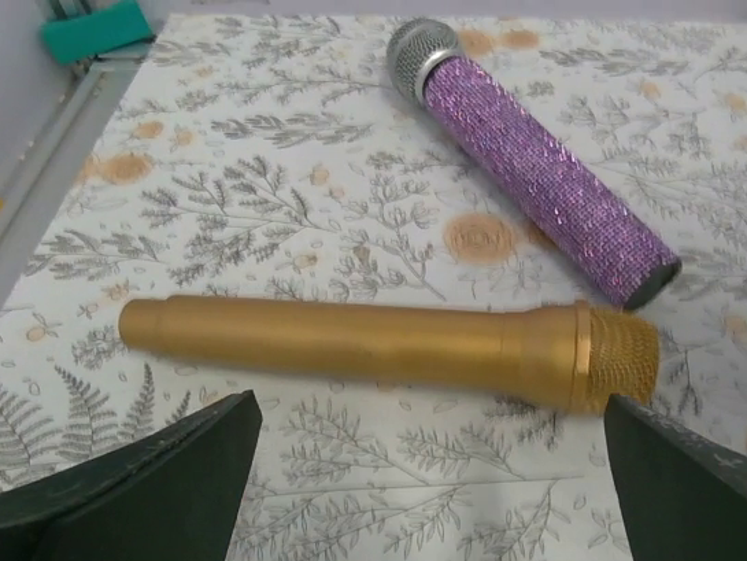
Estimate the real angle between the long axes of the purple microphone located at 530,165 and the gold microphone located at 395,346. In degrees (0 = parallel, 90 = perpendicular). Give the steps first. Ends: right 658,292; left 395,32
Axis, left to right (right, down, forward): [0.46, 0.67, -0.58]
Other ends: right 657,368; left 119,322
Other axis, left to right: [0.95, 0.06, -0.29]
Result: 49 degrees.
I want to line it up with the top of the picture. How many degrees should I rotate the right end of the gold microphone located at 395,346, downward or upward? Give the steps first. Ends: right 657,368; left 119,322
Result: Turn it upward by 5 degrees.
